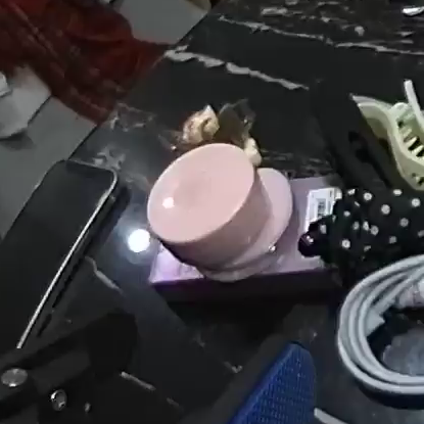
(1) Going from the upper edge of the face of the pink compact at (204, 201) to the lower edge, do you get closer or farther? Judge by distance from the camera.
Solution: closer
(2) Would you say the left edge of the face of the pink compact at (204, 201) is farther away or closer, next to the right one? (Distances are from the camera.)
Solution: farther away
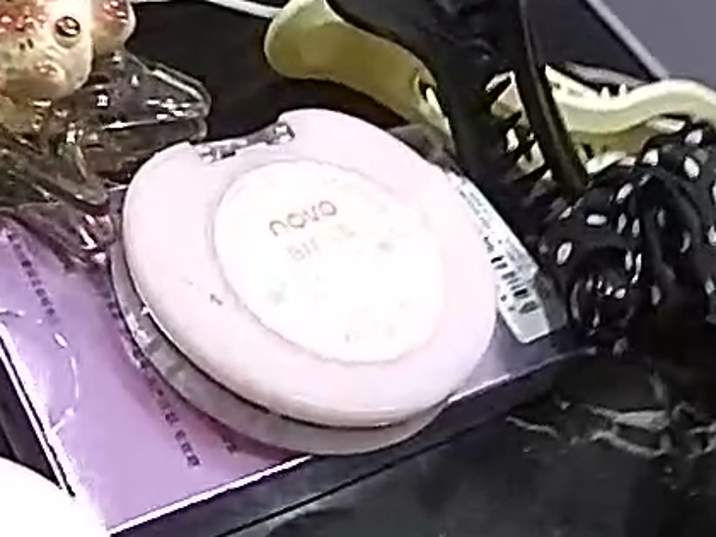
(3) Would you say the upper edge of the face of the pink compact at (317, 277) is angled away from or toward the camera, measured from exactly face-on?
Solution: away
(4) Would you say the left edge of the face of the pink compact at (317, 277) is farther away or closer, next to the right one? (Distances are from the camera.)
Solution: closer
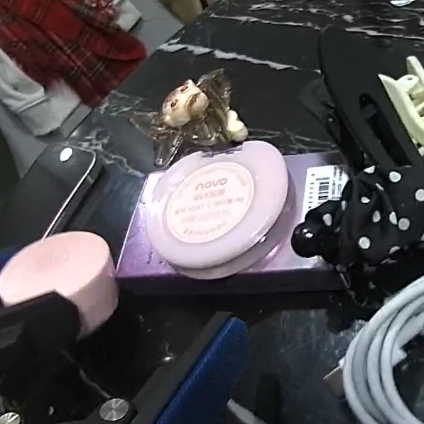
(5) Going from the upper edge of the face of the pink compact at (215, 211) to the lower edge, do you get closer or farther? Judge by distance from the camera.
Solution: closer
